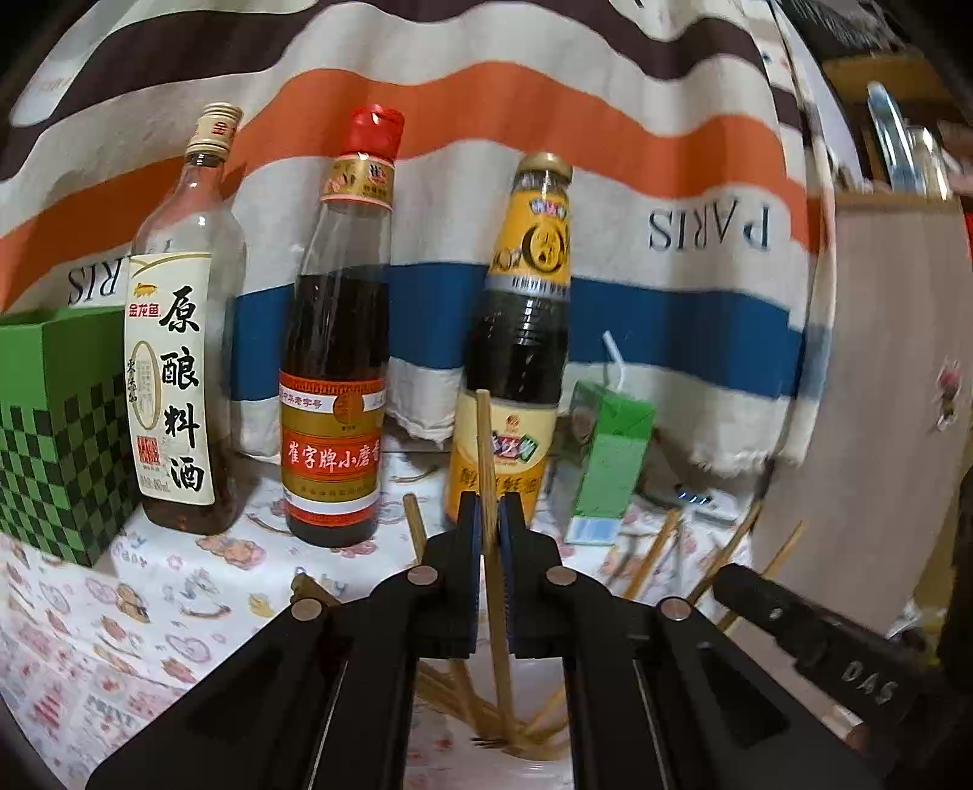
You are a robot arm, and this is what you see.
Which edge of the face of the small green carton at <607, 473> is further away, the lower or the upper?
the lower edge

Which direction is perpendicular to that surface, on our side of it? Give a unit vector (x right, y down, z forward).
x=0.05, y=0.20, z=-0.98

